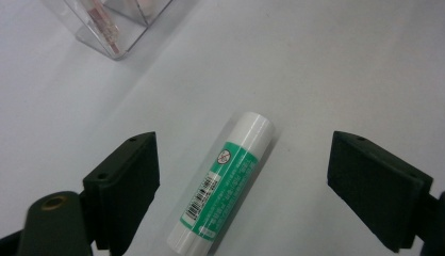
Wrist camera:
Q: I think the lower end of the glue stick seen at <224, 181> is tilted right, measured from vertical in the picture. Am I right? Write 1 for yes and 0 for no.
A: 0
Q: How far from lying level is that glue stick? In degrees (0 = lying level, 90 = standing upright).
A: 1 degree
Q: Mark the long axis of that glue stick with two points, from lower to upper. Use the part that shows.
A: <181, 255> and <261, 115>
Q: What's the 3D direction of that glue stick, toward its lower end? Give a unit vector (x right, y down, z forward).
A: [-0.51, 0.83, -0.24]
